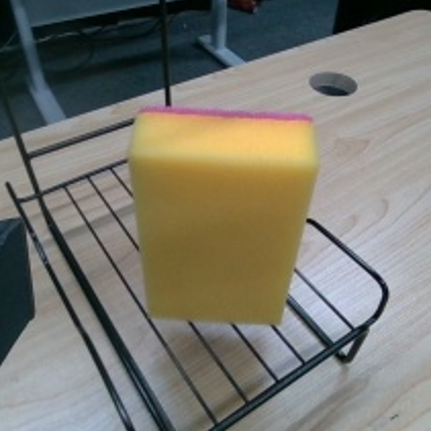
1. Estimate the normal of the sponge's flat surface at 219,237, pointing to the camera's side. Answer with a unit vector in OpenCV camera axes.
[-0.04, 0.70, -0.71]
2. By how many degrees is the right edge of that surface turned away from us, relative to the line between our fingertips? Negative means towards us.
-4
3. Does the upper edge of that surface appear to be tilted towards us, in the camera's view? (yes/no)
yes
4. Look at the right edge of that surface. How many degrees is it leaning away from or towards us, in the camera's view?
3° towards us
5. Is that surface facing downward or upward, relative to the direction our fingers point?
downward
